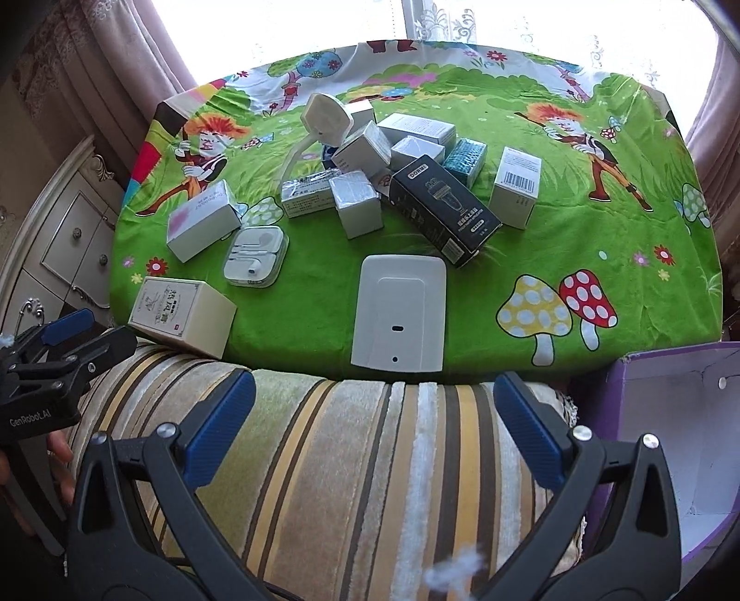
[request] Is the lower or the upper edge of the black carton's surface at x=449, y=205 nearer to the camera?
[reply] lower
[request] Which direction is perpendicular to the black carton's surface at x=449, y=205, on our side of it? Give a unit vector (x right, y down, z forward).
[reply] (-0.01, -0.19, -0.98)
